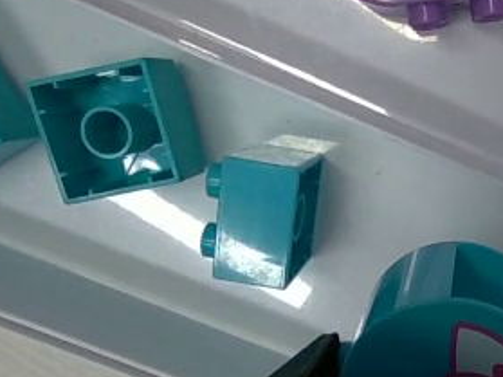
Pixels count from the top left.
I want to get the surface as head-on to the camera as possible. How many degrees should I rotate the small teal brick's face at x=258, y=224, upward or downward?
Turn it 11° up.
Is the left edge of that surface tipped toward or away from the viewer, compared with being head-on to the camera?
Away.
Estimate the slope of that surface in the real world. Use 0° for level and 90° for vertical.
3°.
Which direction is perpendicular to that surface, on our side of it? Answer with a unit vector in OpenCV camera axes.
x=-0.30, y=0.13, z=-0.94
